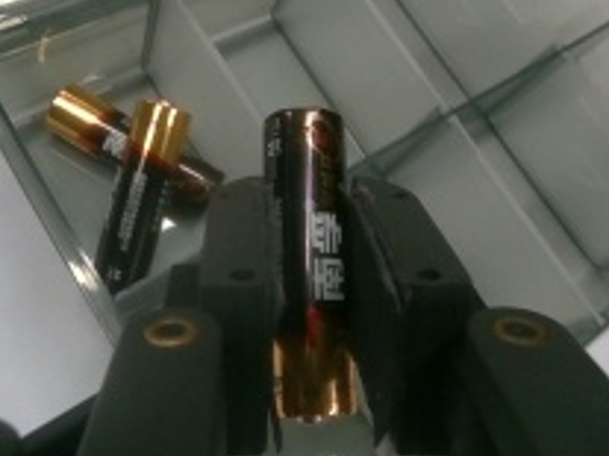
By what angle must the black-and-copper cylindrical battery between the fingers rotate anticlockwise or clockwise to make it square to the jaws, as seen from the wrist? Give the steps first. Ends: upper (307, 109); lower (319, 419)
Axis, lower to upper (right, down, forward): x=-0.03, y=-0.95, z=0.31
Fingers: x=-0.08, y=-0.35, z=0.93
Result: 0 degrees
